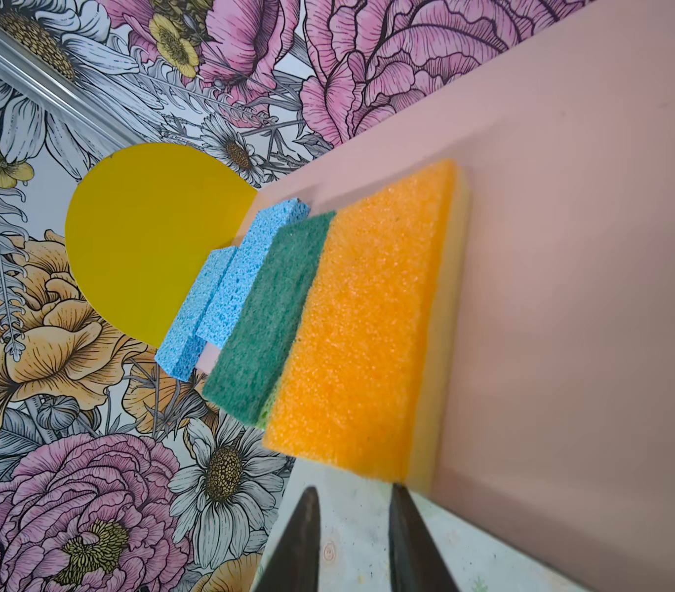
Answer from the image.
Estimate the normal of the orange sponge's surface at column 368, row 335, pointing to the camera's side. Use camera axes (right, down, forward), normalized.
x=-0.69, y=-0.44, z=-0.57

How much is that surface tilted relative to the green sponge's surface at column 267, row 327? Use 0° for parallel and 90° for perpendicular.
1 degree

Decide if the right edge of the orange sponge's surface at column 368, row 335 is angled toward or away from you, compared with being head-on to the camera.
toward

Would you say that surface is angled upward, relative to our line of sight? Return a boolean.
true

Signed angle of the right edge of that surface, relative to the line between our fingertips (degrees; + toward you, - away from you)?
42

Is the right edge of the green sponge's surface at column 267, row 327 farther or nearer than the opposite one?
nearer

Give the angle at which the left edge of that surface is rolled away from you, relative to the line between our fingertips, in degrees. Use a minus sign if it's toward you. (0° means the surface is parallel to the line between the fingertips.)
42

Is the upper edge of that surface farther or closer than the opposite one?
farther

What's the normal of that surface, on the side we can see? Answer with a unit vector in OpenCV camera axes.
x=-0.69, y=-0.45, z=-0.57

